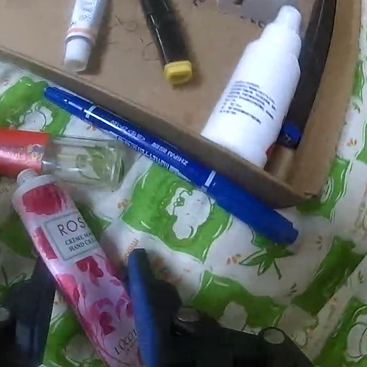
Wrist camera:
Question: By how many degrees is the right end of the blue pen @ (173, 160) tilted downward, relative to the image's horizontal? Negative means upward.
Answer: 32

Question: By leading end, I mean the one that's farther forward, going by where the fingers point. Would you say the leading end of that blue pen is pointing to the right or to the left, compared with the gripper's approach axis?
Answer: left

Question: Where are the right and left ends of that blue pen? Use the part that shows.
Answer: (294, 242) and (46, 88)

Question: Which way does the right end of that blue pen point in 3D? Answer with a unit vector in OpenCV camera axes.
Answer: [0.85, 0.53, -0.04]

